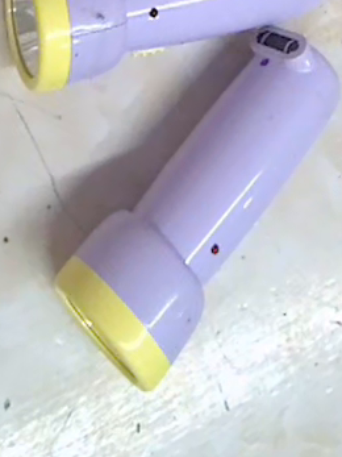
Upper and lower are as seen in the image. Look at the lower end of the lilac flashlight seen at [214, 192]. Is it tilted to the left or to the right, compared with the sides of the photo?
Left.
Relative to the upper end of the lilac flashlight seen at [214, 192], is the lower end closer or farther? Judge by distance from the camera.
Closer.
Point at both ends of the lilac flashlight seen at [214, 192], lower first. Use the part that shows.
[101, 348] and [316, 50]
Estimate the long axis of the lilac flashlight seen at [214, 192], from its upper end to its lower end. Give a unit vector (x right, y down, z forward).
(-0.63, 0.73, -0.24)
